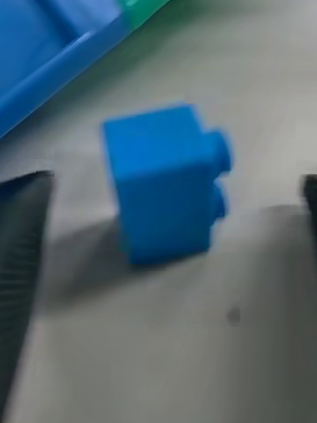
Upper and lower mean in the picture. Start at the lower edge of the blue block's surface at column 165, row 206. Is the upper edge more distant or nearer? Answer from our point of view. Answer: nearer
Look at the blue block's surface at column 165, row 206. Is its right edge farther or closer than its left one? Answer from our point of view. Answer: farther
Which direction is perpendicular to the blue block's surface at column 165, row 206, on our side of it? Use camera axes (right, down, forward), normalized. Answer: (0.14, 0.74, -0.65)
